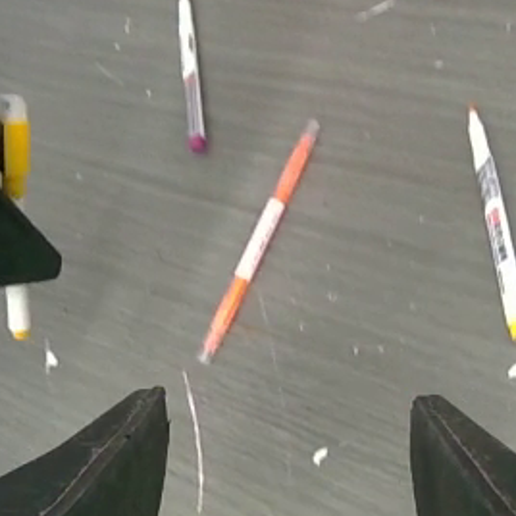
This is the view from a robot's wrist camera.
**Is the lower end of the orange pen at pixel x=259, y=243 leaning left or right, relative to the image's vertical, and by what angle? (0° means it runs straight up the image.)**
Left by 25 degrees.

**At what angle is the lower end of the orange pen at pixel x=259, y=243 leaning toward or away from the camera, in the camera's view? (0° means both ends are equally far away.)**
Toward by 12 degrees.

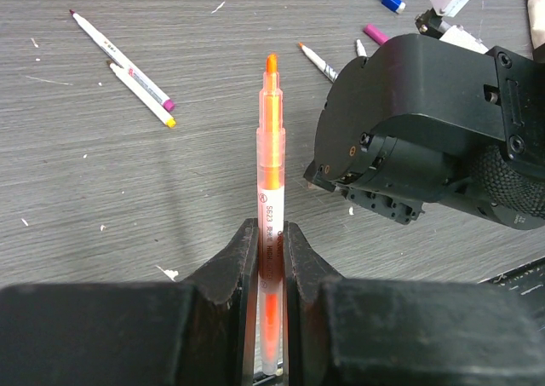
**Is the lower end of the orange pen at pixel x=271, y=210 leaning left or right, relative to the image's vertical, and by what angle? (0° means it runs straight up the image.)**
0 degrees.

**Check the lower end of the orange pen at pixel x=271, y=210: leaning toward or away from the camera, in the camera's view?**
Away.

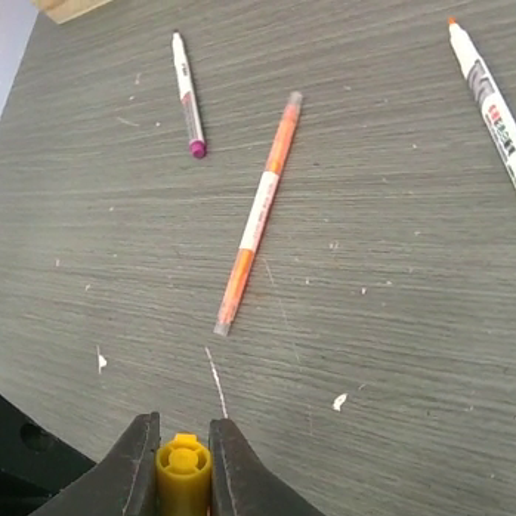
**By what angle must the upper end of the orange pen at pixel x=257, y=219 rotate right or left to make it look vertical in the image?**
Turn it left by 18 degrees.

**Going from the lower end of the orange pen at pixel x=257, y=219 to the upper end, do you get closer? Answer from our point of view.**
No.

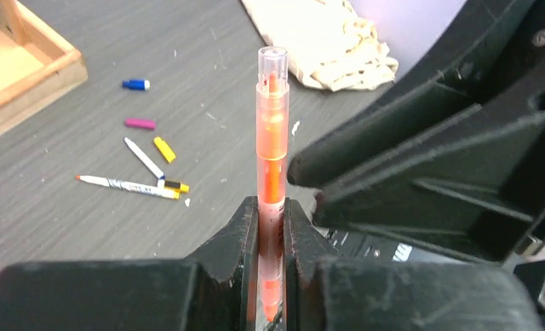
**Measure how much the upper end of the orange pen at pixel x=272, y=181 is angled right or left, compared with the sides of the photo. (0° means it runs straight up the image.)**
Right by 1 degree.

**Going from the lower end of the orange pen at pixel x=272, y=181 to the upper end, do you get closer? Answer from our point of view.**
Yes.

